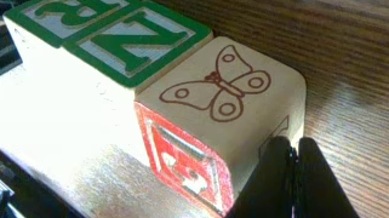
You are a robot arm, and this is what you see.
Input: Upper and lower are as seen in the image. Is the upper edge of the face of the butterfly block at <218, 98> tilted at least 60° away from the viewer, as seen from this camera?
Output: No
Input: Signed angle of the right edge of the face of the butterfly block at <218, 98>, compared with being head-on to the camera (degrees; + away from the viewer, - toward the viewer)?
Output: -5
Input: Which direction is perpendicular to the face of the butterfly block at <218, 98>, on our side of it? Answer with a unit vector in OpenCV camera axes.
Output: [-0.11, -0.65, -0.75]
